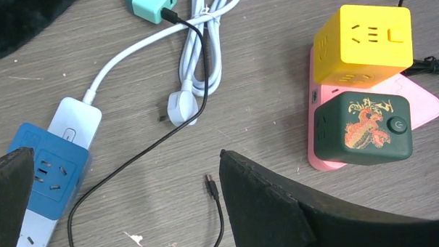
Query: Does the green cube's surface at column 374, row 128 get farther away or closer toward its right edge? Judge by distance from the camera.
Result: Farther away.
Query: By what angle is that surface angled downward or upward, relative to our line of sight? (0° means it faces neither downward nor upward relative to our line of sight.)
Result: 14° upward.
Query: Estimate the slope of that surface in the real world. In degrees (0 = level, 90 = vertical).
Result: 12°.
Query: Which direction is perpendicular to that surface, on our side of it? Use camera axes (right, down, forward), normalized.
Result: x=0.14, y=-0.22, z=-0.96
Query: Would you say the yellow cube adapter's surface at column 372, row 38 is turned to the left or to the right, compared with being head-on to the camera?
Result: To the right.
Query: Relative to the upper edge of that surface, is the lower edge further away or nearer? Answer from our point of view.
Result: Nearer.
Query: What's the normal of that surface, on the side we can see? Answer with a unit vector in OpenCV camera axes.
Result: x=0.13, y=-0.21, z=-0.97
